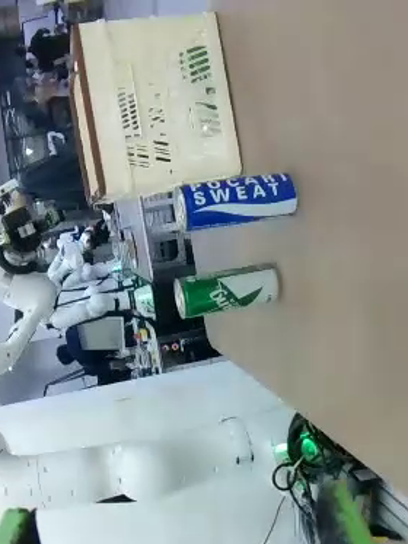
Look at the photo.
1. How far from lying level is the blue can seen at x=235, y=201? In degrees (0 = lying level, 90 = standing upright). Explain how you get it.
Ends: left x=175, y=212; right x=296, y=191
Axis, right to left (right, down, forward): x=-0.96, y=0.20, z=-0.22
Up: x=-0.95, y=0.17, z=-0.25
Result: 87°
